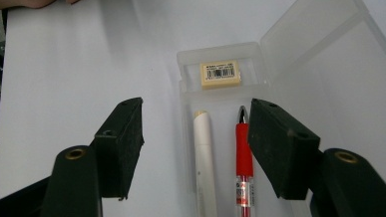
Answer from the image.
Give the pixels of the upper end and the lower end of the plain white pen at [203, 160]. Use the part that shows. [200, 110] and [208, 216]
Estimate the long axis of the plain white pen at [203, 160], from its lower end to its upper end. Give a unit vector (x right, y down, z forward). [-0.06, -0.92, 0.38]
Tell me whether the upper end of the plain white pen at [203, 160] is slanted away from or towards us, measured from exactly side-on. away
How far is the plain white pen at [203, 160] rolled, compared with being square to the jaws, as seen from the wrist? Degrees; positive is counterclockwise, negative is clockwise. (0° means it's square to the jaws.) 2
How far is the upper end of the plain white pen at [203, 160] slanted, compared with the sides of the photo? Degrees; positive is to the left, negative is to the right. 4
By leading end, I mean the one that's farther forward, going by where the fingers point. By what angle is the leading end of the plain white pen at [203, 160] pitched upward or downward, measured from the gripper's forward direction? 47 deg up
